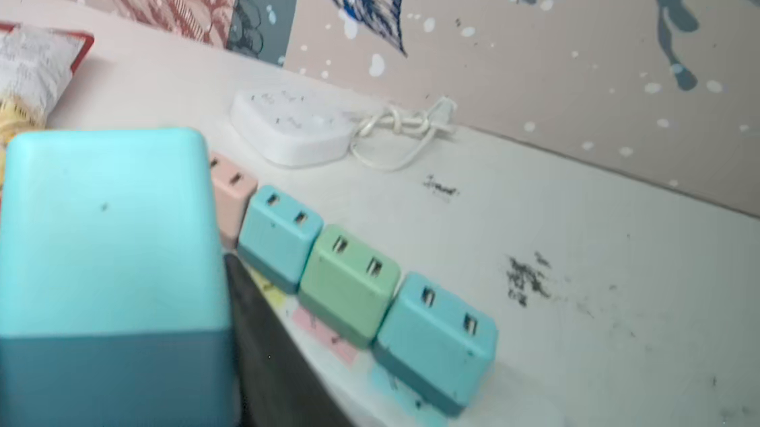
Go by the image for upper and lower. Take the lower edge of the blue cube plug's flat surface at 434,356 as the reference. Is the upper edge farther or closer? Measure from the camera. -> Closer.
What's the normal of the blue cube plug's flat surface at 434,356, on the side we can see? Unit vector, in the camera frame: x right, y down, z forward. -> x=-0.31, y=0.47, z=-0.83
